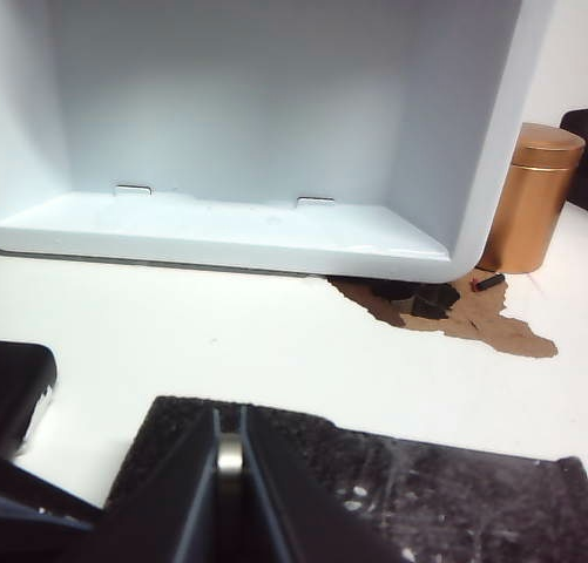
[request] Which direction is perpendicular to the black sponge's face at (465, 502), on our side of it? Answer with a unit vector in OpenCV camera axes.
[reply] [0.08, -0.84, -0.53]
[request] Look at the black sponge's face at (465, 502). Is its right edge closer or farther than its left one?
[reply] Farther
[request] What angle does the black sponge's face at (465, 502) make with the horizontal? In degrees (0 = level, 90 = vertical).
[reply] 2 degrees
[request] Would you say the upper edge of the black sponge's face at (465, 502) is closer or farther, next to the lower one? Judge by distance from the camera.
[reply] Farther
